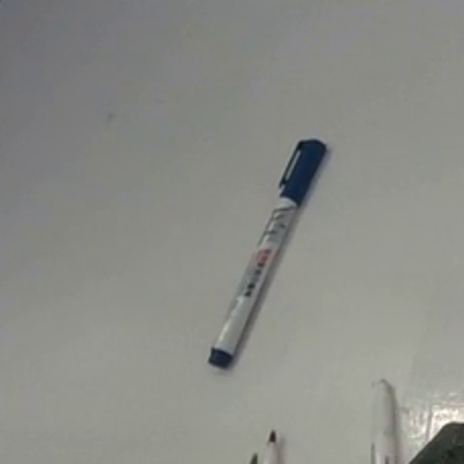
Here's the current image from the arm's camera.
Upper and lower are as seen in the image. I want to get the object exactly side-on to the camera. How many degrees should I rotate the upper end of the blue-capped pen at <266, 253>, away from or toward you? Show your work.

Ends: upper <315, 140>; lower <217, 367>
Axis, lower to upper (right, down, forward): [0.38, -0.84, 0.38]
Result: turn it toward me by 22 degrees

